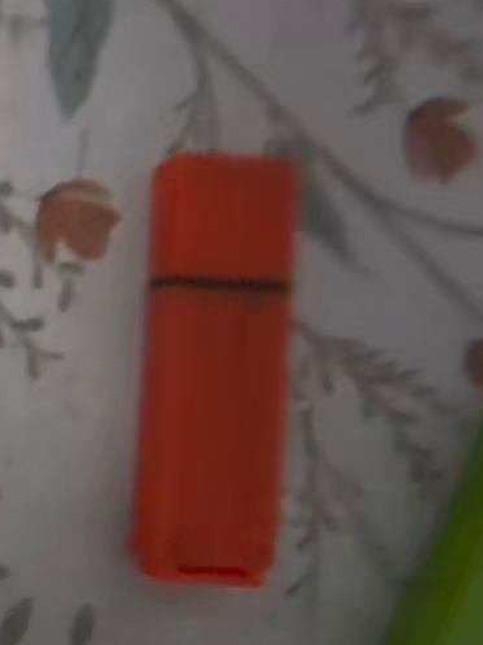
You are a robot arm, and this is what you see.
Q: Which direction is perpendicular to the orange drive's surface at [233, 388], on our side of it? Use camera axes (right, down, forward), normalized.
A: [0.58, -0.04, -0.81]
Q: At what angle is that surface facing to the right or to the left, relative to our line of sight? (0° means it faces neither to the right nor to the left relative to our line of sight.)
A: 35 deg right
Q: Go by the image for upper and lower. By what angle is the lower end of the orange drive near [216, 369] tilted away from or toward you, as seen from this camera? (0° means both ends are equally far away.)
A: 1 deg toward
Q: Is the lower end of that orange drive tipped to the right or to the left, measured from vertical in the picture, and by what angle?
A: 2 deg left
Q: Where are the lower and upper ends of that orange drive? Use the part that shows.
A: [208, 587] and [223, 148]
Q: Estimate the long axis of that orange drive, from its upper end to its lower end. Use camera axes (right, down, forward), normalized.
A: [-0.02, 1.00, -0.06]
